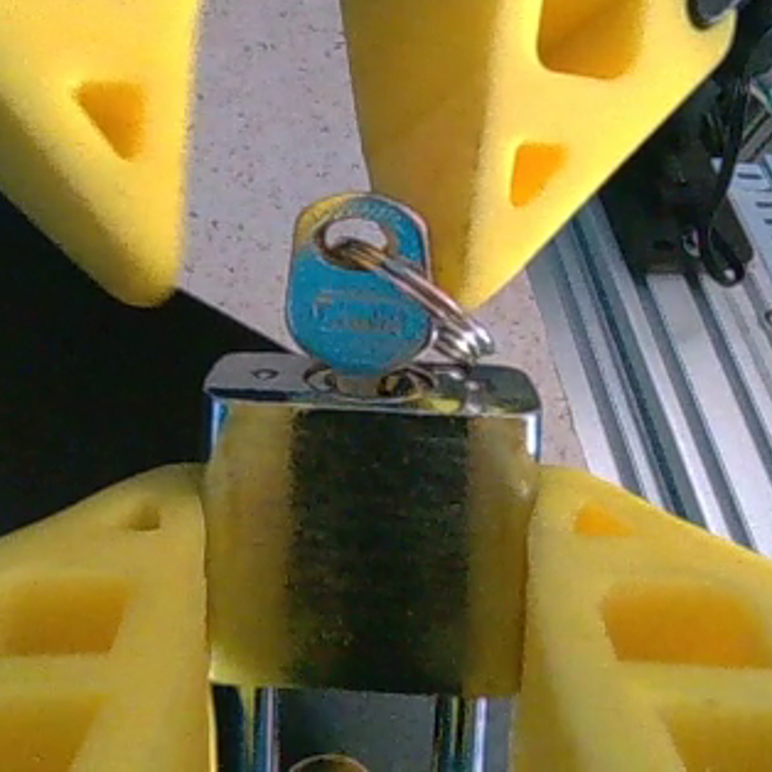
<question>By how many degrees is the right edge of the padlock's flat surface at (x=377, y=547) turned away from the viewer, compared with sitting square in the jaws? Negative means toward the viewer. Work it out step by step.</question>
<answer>Normal (right, down, forward): (0.01, 0.25, -0.97)
Line between the fingertips: (1.00, 0.00, 0.02)
Result: -1</answer>
